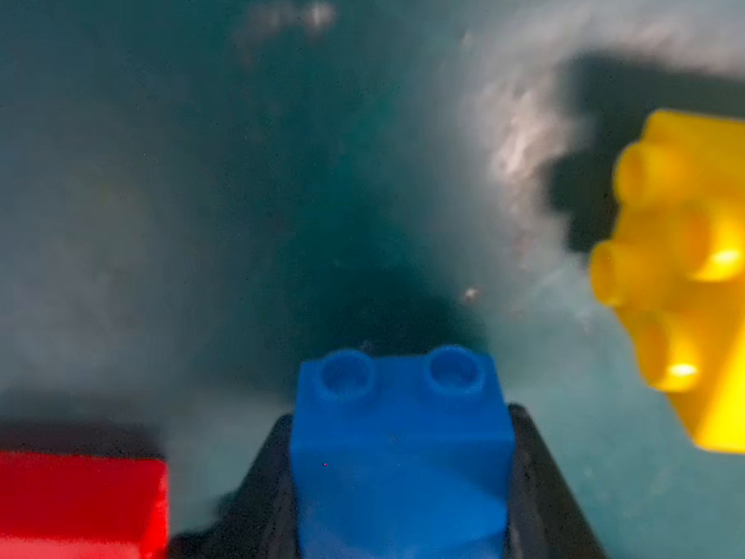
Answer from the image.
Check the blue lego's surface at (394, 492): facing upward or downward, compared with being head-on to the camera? down
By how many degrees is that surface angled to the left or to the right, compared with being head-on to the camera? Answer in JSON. {"direction": "right", "degrees": 4}
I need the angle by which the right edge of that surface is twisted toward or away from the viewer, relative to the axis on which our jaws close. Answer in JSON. {"direction": "away", "degrees": 2}
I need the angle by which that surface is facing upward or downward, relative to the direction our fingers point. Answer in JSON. {"direction": "up", "degrees": 13}
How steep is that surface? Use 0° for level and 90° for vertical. 7°
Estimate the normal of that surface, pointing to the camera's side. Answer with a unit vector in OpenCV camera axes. [0.01, 0.51, -0.86]
